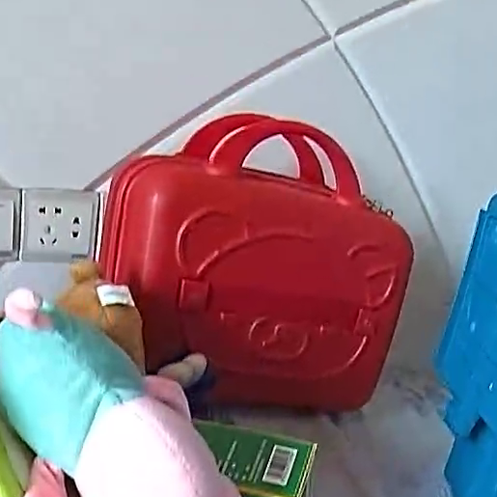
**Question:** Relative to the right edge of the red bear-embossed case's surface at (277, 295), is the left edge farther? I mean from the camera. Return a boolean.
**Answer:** false

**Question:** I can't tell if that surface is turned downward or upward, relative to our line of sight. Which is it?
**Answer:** down

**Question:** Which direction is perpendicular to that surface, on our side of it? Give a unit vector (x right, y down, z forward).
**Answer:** [0.38, 0.23, -0.89]

